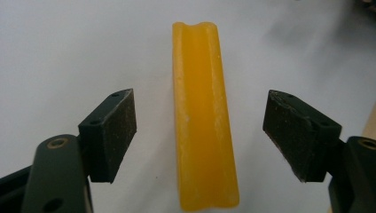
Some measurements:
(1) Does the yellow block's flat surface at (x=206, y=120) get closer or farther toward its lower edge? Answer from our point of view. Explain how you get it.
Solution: Normal (right, down, forward): (0.05, -0.29, -0.96)
Result: Closer.
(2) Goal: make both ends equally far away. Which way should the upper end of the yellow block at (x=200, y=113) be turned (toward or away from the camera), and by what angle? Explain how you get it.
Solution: Ends: upper (x=195, y=21); lower (x=206, y=209)
Axis, lower to upper (right, down, forward): (-0.04, -0.96, 0.29)
Result: Turn it 18° toward the camera.
